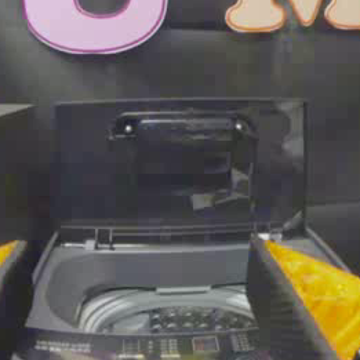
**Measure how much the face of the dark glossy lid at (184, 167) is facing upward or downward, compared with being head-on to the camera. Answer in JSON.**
{"direction": "down", "degrees": 13}

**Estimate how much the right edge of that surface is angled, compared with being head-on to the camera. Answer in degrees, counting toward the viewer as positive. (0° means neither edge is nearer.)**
-4

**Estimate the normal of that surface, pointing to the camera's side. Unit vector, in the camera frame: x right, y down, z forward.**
x=0.06, y=0.25, z=-0.97

